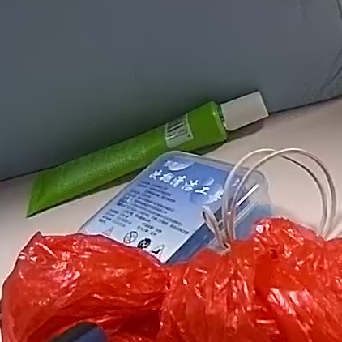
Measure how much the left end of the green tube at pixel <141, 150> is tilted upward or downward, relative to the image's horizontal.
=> Down by 22°
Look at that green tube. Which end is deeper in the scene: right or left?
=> Left
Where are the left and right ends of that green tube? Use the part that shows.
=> <21, 200> and <263, 102>
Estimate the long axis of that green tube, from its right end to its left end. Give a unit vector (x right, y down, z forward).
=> x=-0.90, y=0.34, z=0.28
